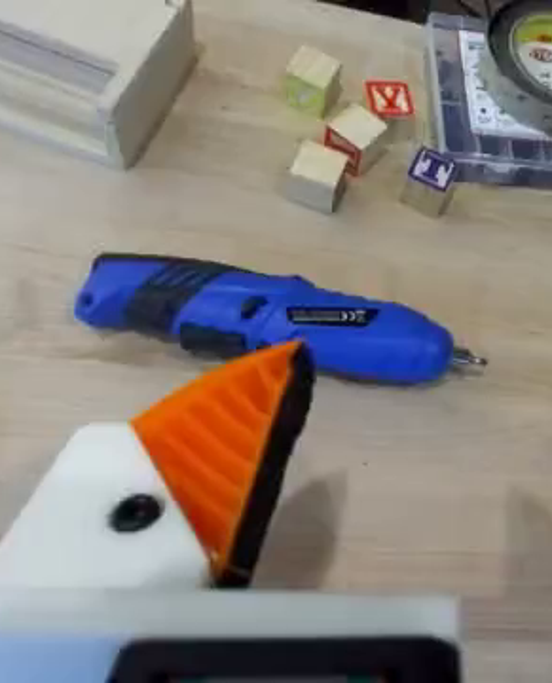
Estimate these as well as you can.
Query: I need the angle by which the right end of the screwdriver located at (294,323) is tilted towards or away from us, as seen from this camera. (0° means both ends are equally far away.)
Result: 4 degrees towards
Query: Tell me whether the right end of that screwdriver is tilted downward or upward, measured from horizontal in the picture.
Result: Down
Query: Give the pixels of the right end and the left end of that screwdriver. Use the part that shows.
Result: (484,364) and (80,276)
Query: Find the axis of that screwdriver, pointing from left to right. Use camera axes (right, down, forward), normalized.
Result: x=0.97, y=0.21, z=-0.09
